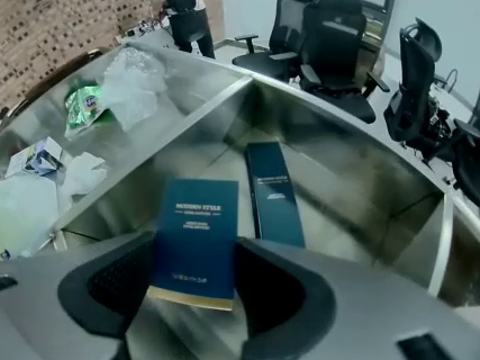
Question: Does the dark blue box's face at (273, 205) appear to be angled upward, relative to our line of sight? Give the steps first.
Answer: Normal (right, down, forward): x=0.03, y=-0.37, z=-0.93
Result: Yes

